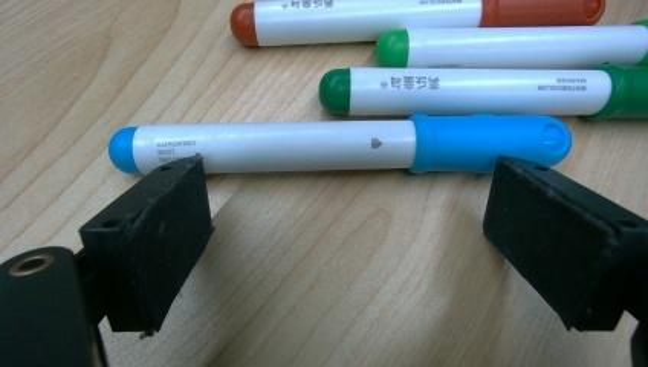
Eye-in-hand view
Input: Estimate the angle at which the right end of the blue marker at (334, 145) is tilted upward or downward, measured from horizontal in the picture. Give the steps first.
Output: Ends: right (570, 144); left (108, 147)
Result: 0°.
